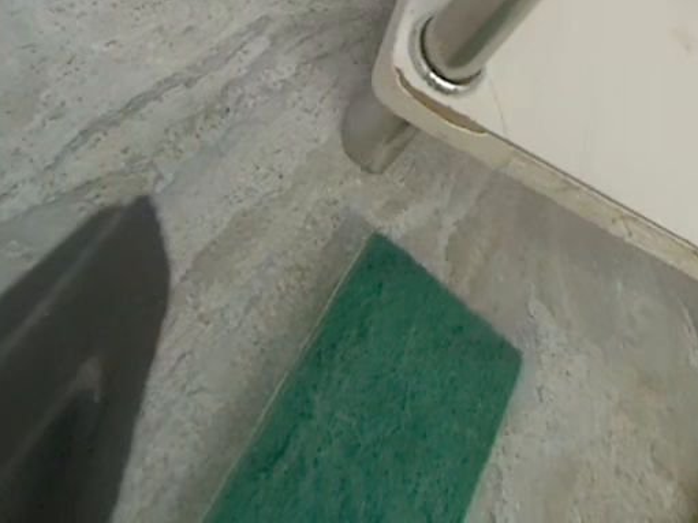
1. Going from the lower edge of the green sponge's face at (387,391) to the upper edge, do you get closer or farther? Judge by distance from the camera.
farther
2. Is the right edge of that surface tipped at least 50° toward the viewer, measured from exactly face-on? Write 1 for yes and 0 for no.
0
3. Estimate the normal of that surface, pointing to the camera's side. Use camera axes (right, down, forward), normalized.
(0.39, -0.32, -0.86)
